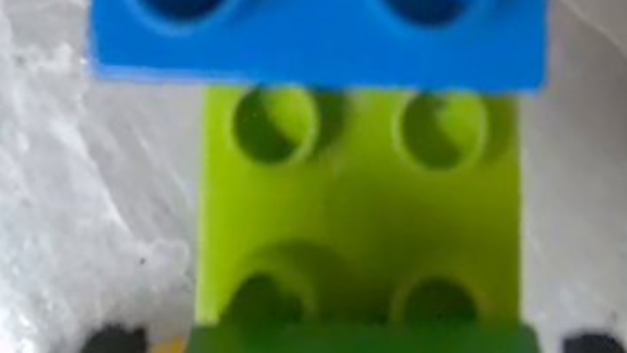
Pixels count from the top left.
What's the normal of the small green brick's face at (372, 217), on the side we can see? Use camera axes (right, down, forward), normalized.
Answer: (-0.13, 0.23, -0.96)
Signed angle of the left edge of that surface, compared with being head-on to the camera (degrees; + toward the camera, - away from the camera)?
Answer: -5
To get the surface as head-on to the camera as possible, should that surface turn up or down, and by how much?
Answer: Turn it up by 15°.
